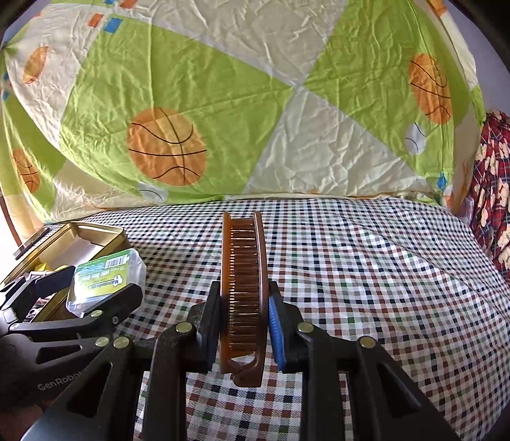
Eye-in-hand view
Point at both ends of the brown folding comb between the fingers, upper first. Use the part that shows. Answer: [244, 212] and [243, 387]
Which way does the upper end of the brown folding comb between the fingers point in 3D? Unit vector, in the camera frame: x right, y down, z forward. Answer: [-0.01, -0.92, 0.39]
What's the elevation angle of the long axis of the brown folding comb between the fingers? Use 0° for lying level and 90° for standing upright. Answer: 38°.
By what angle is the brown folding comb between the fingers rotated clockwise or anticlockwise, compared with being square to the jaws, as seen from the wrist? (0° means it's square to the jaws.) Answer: 0°.
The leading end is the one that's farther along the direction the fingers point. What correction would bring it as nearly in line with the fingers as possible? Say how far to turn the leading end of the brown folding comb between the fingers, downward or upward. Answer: Turn it downward by 56°.
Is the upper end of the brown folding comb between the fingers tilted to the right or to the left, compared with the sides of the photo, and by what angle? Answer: 0°.
